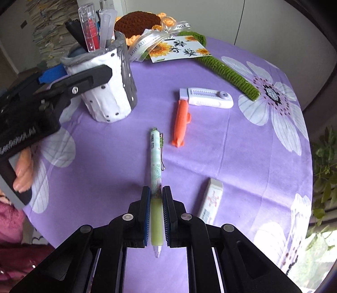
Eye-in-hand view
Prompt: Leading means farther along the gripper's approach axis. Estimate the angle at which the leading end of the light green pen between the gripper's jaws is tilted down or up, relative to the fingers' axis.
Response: 48 degrees up

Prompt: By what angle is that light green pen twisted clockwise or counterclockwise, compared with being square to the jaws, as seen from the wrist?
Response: 2 degrees counterclockwise

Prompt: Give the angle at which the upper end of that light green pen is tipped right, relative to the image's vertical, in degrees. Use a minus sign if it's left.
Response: -1

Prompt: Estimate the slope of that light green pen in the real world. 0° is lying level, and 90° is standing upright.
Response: 5 degrees

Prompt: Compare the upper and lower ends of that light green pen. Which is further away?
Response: The upper end

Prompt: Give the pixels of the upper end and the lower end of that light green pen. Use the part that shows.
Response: column 155, row 127 and column 157, row 257

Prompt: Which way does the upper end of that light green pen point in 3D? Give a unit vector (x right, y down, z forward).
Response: x=-0.06, y=-0.86, z=0.50

